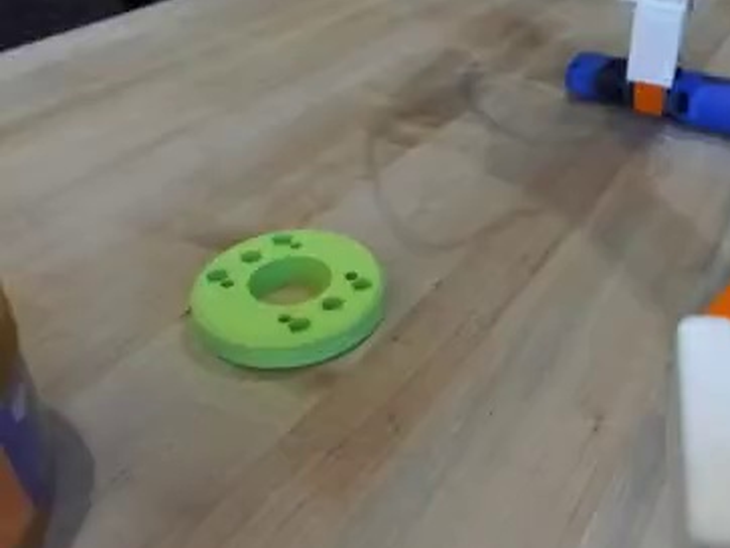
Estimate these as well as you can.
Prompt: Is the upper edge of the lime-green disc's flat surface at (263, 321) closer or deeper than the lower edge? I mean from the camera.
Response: deeper

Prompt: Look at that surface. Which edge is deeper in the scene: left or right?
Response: left

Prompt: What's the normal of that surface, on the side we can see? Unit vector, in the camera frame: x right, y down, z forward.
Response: x=-0.12, y=-0.74, z=-0.66

